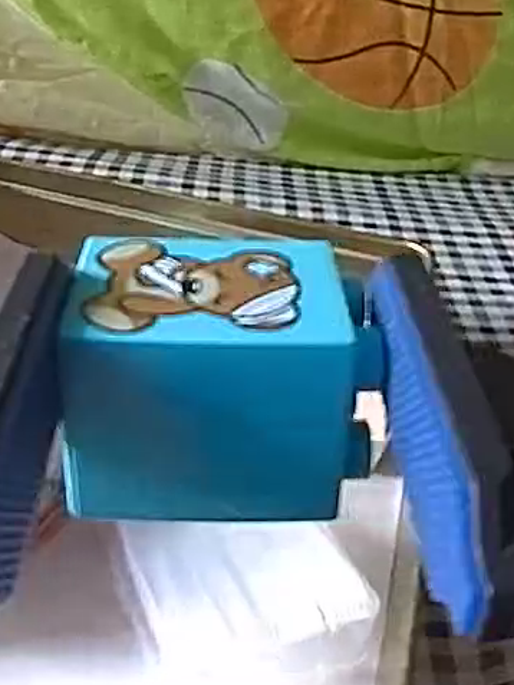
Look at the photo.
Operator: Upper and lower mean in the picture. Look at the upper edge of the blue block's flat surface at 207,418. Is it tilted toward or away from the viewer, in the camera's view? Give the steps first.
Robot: Normal (right, down, forward): x=0.00, y=0.48, z=-0.88
Result: toward
